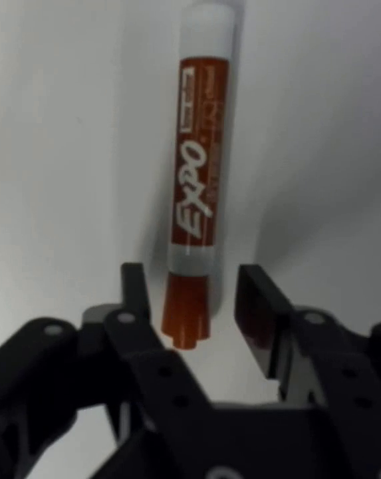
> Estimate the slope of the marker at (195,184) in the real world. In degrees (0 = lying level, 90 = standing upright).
1°
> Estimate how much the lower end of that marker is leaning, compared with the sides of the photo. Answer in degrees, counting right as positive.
-4
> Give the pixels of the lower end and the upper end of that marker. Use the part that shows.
(185,349) and (207,3)
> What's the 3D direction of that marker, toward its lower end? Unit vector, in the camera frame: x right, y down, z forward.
[-0.06, 0.99, 0.11]
